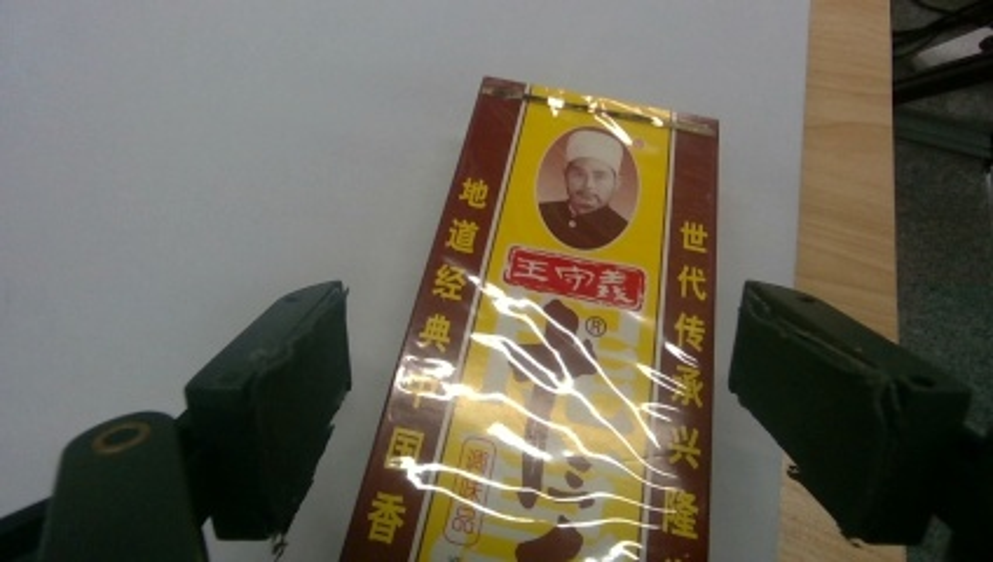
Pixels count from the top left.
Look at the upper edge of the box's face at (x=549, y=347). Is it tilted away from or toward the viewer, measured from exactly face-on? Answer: Away
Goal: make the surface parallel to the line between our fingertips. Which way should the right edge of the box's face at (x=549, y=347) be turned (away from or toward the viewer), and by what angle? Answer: Turn it toward the viewer by 2°
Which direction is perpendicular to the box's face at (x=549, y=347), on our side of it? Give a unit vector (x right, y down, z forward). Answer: (0.04, -0.43, -0.90)
